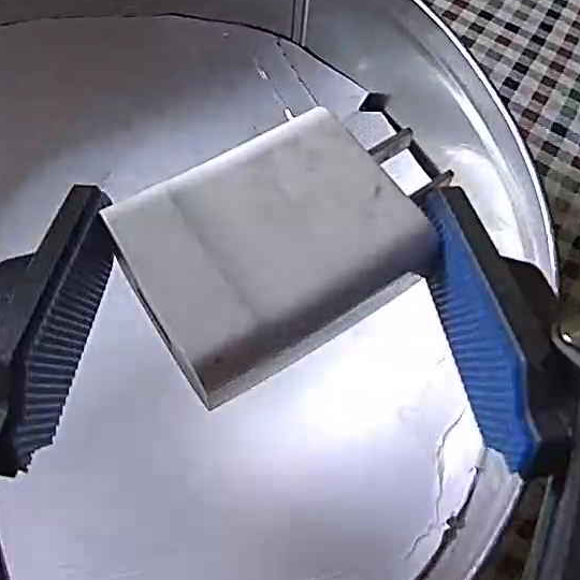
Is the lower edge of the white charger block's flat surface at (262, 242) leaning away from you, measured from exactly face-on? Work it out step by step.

Normal (right, down, forward): [0.06, -0.38, -0.92]
Result: Nope.

